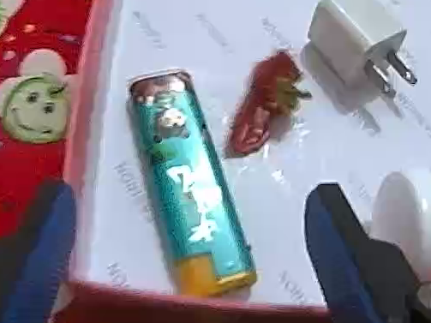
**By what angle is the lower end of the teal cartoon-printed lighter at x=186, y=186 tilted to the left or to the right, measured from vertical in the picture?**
17 degrees to the right

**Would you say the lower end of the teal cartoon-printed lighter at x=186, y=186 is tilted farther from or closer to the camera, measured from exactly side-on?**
closer to the camera

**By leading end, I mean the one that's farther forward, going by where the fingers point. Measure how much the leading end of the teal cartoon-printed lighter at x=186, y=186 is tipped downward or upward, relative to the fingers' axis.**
38 degrees upward

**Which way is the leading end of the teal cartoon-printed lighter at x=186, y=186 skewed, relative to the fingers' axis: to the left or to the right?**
to the left

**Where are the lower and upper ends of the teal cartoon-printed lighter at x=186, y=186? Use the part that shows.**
x=221, y=298 and x=152, y=73

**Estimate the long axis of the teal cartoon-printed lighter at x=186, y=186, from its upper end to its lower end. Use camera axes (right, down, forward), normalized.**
[0.30, 0.87, -0.39]

